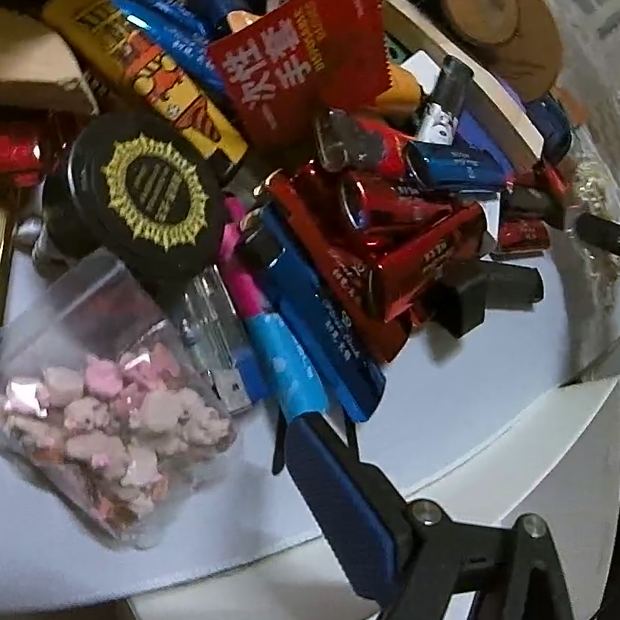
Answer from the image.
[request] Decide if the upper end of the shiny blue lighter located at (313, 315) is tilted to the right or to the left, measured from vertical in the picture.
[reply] left
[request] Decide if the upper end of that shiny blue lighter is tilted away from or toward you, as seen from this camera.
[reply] toward
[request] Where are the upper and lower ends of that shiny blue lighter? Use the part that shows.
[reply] (246, 219) and (373, 415)
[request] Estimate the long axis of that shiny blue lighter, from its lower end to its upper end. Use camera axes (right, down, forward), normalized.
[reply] x=-0.53, y=-0.77, z=-0.35
